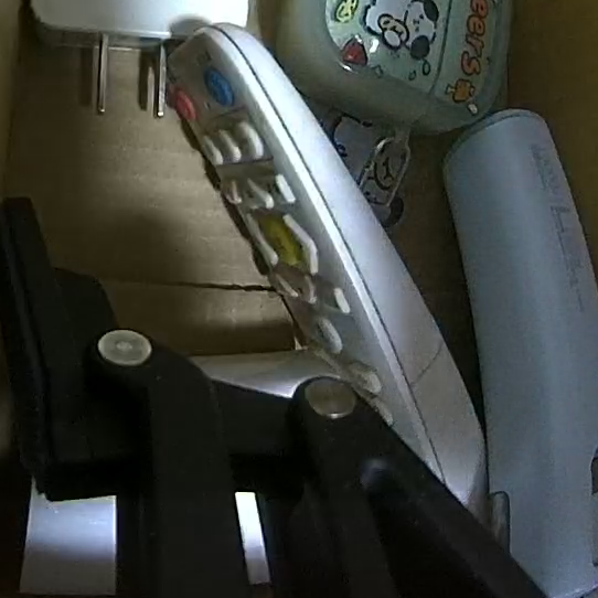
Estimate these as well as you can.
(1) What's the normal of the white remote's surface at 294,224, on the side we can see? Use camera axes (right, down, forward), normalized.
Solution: (-0.77, 0.52, -0.38)
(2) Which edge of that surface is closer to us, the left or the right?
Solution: The right edge.
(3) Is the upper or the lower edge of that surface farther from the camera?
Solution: The lower edge.
